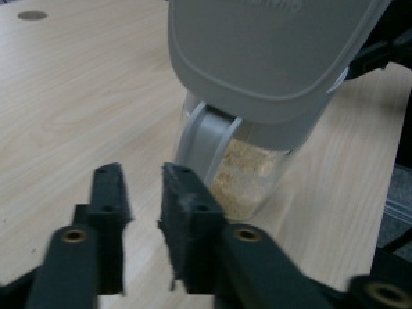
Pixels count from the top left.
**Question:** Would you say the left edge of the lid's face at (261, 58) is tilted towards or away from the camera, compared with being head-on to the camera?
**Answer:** away

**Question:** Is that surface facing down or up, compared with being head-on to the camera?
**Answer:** down

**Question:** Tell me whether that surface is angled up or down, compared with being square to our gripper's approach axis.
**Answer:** down

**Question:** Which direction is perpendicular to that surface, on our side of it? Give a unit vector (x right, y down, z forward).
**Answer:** (-0.44, 0.46, -0.77)

